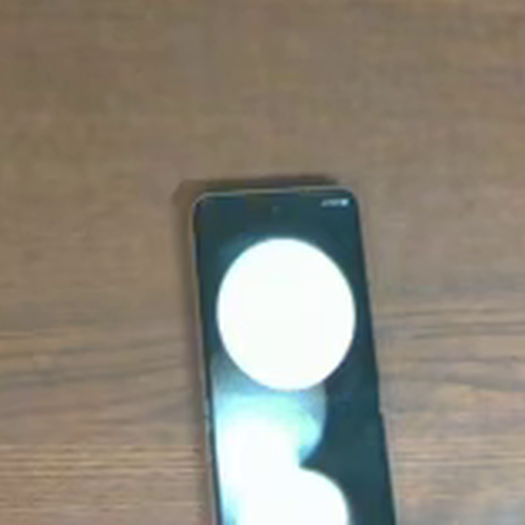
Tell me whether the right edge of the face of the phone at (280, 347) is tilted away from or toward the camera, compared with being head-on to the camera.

Away

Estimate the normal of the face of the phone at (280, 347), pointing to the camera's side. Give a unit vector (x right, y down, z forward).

x=0.27, y=-0.04, z=-0.96

